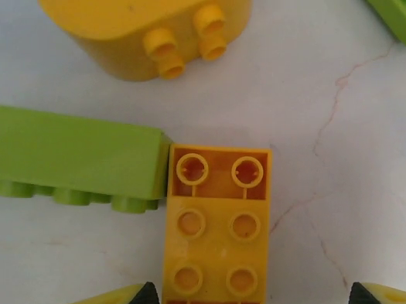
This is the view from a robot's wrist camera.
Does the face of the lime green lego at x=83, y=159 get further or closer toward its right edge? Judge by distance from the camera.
closer
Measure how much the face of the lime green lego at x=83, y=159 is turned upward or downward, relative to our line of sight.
up by 5°
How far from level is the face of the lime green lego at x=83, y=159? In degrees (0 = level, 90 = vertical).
1°
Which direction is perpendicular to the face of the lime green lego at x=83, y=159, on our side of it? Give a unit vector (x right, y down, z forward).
[-0.09, -0.11, -0.99]
